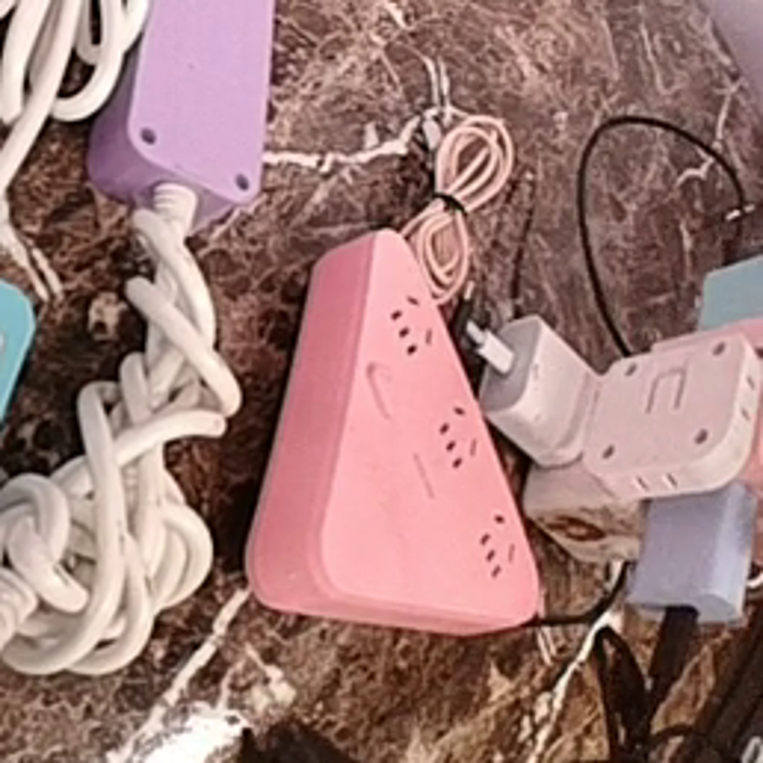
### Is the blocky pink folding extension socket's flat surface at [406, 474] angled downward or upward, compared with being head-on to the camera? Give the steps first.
Normal (right, down, forward): x=0.79, y=-0.26, z=-0.56
Result: Upward

